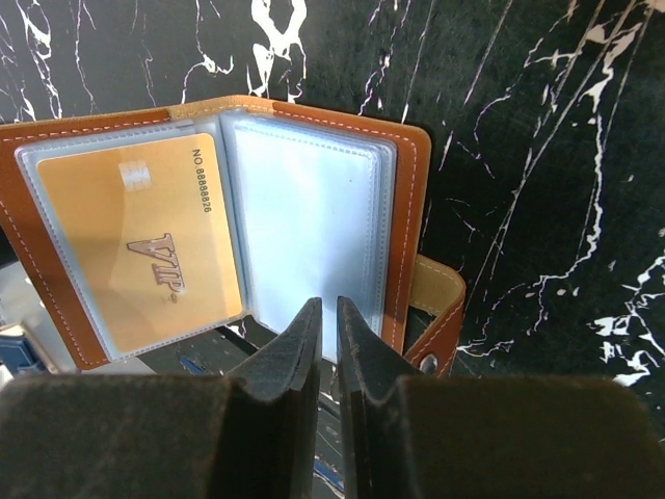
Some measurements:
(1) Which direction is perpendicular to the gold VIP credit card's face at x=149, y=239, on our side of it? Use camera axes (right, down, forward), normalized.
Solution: x=0.49, y=0.48, z=-0.72
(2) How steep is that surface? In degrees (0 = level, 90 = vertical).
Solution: 63 deg
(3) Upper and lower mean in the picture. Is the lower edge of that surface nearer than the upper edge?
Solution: no
